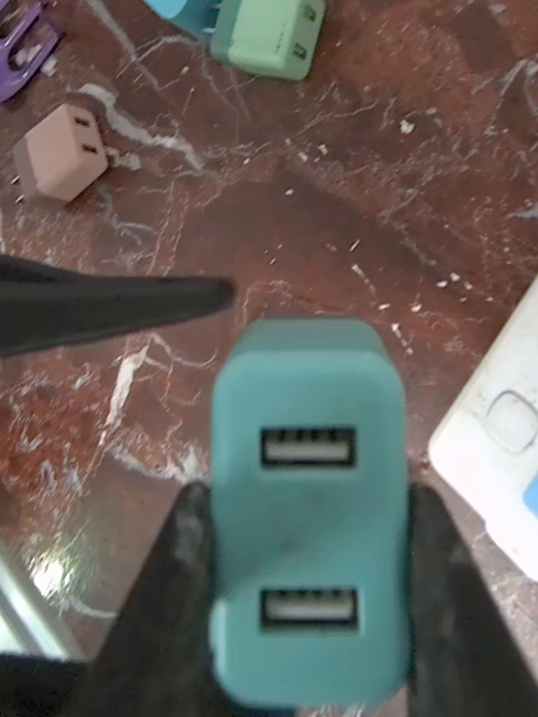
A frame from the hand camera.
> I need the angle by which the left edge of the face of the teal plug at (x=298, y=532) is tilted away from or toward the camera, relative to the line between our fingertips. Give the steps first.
Normal (right, down, forward): (-0.07, 0.14, -0.99)
Line between the fingertips: (1.00, 0.00, -0.04)
Result: away by 2 degrees
